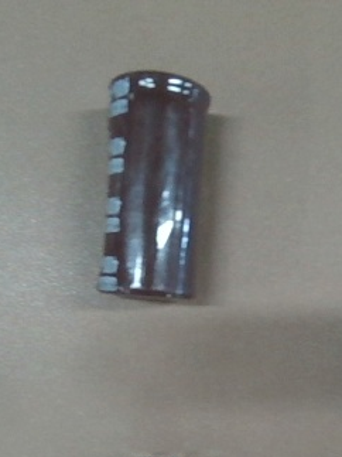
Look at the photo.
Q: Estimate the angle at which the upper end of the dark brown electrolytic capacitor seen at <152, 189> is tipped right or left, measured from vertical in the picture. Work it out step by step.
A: Ends: upper <164, 72>; lower <142, 296>
Result: Right by 6°
